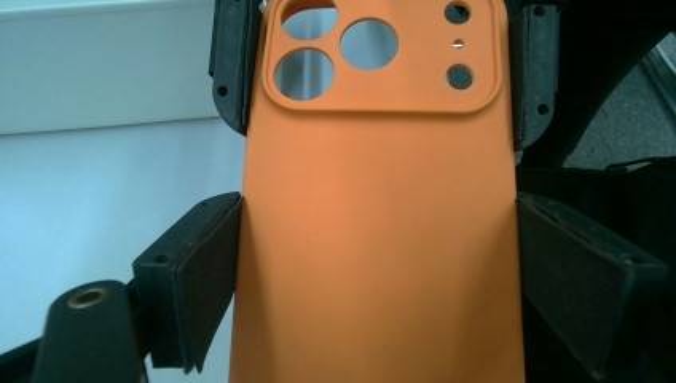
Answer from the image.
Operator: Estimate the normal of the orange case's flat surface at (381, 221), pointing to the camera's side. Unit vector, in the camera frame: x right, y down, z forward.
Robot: x=-0.04, y=-0.13, z=-0.99
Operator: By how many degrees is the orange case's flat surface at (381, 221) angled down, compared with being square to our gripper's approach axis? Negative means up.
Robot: -25
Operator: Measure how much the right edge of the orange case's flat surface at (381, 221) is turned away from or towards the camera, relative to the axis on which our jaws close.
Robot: towards by 2 degrees
